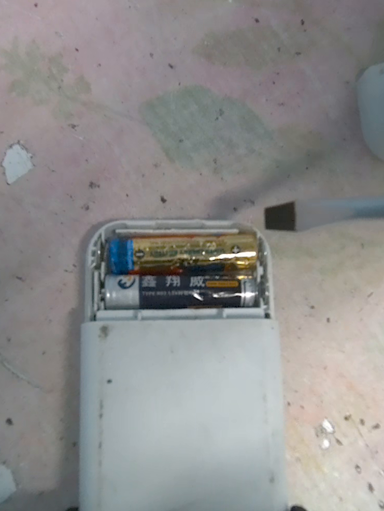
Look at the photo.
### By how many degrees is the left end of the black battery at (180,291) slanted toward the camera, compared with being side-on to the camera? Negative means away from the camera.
3

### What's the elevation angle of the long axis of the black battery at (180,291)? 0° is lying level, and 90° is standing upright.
1°

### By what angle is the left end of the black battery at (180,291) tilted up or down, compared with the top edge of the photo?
0°

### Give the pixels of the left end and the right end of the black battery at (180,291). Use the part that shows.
(103,291) and (257,292)

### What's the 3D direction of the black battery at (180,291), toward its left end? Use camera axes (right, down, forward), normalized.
[-1.00, -0.01, -0.08]

